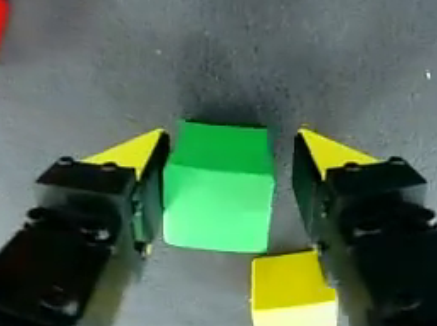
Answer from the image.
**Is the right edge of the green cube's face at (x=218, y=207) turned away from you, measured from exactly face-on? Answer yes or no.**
no

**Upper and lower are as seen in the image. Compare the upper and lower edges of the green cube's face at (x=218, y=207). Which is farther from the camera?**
lower

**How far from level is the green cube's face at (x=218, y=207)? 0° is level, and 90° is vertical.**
3°

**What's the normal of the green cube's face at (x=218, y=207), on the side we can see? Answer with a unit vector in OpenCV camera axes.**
[-0.13, 0.51, -0.85]

